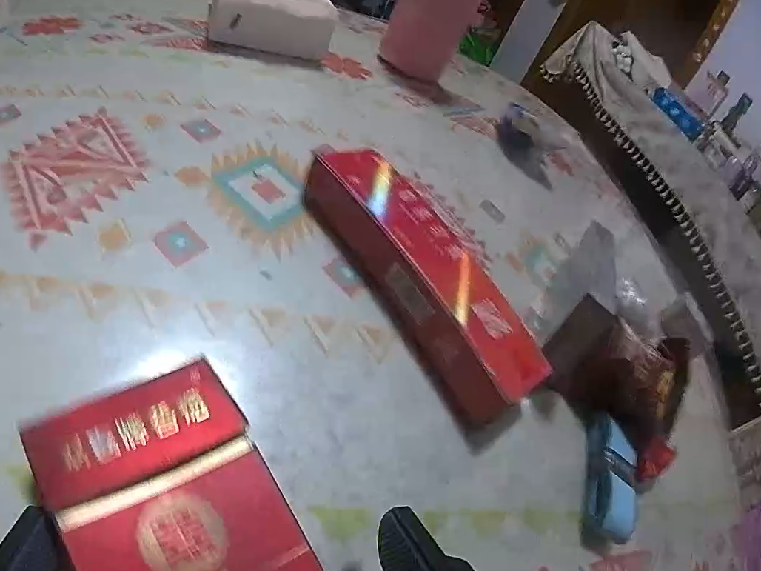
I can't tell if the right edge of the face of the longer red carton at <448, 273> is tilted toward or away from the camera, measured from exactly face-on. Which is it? away
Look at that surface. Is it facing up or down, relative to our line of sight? up
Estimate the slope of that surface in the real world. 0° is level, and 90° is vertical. 2°
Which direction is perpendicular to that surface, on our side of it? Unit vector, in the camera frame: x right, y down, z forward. x=0.42, y=-0.60, z=-0.68
